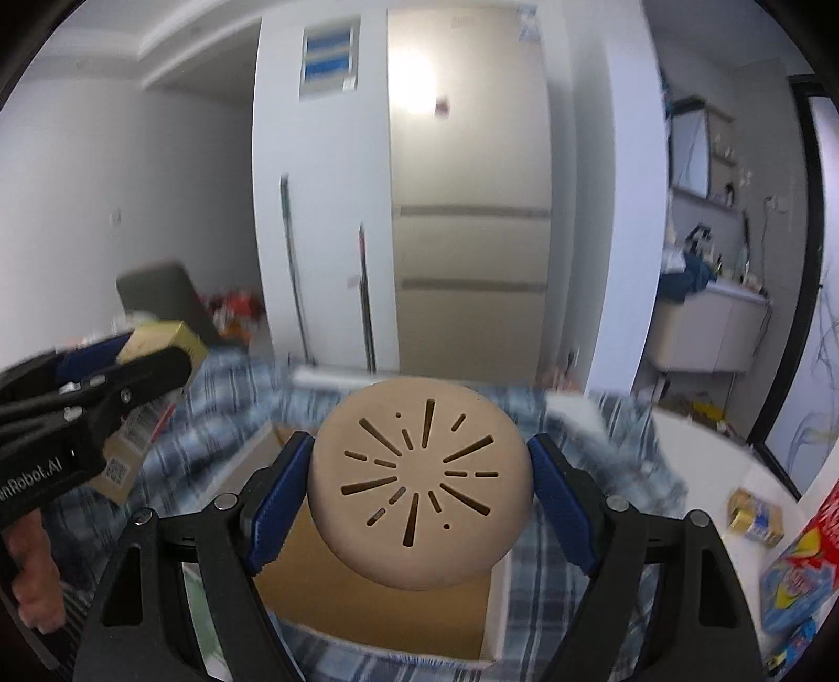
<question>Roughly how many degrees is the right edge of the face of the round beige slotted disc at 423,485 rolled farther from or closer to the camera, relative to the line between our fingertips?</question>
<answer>Farther by 1 degree.</answer>
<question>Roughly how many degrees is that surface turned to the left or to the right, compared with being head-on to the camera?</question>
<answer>Right by 3 degrees.</answer>
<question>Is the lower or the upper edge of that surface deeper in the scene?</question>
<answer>Upper.</answer>
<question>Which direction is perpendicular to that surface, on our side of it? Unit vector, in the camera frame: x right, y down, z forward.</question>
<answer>(0.03, -0.70, -0.72)</answer>
